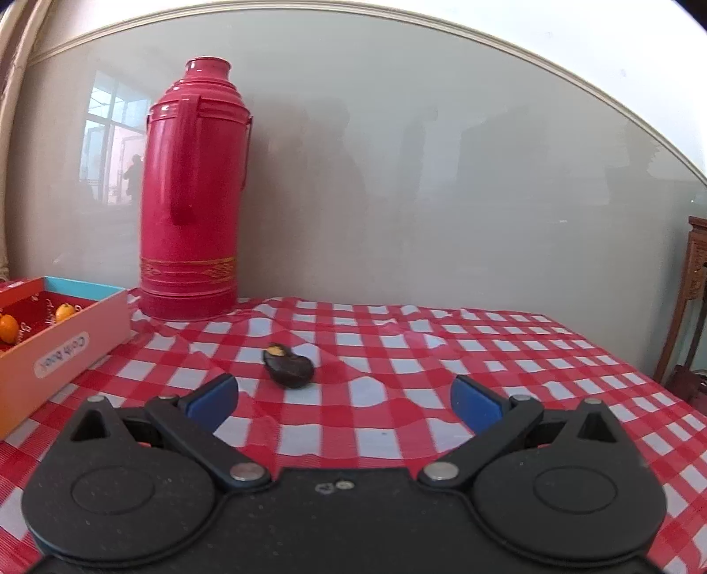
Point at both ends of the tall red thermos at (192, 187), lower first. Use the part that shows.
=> (190, 320) and (212, 56)
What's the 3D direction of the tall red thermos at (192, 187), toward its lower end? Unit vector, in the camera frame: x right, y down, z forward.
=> [-0.12, 0.96, 0.26]
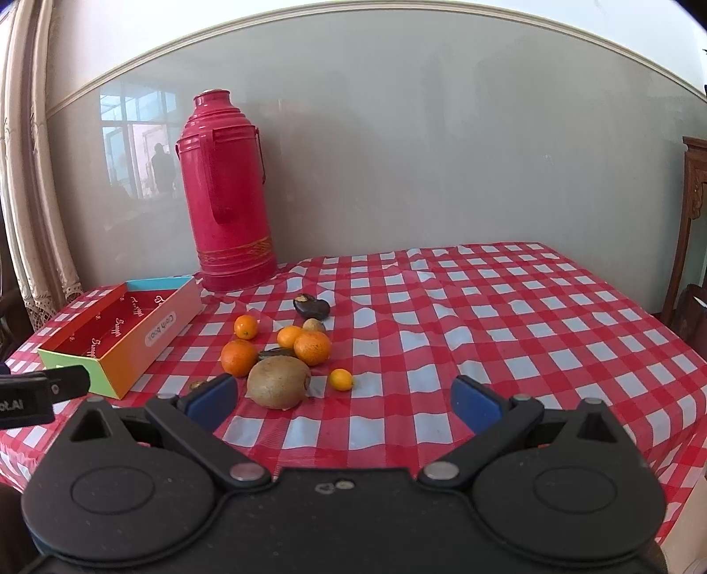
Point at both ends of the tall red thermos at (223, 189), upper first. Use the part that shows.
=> (212, 89) and (242, 289)
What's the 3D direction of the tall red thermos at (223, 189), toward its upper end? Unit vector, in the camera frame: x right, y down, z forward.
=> [-0.07, -0.92, -0.39]
